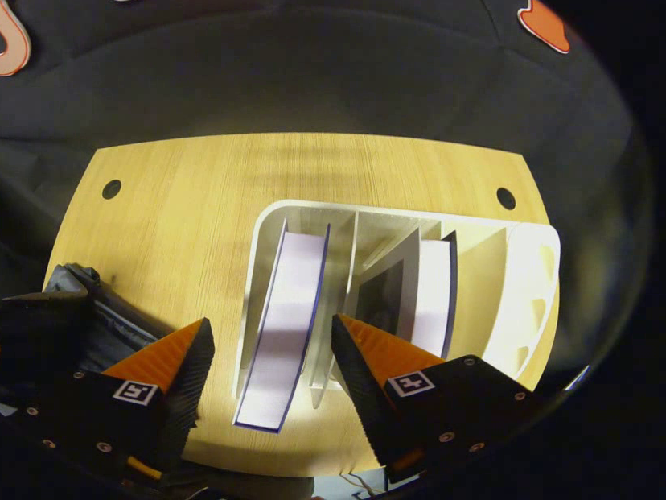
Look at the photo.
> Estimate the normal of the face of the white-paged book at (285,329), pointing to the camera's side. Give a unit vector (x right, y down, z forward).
(0.15, -0.36, -0.92)
